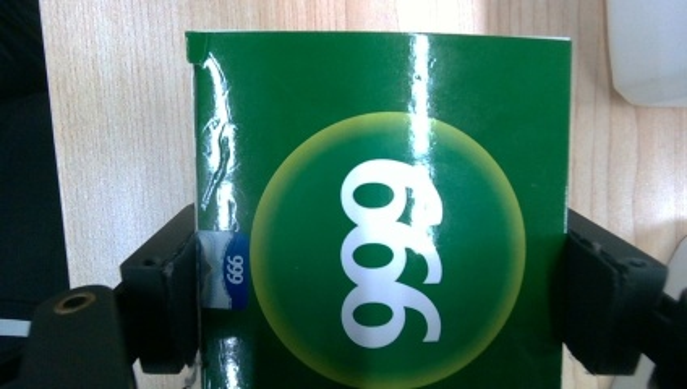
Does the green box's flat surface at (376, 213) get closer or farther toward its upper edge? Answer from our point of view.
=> Closer.
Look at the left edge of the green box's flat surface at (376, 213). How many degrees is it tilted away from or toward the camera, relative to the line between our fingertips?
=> 1° toward.
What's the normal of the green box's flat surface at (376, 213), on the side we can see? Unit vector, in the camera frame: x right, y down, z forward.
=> [0.02, 0.09, -1.00]
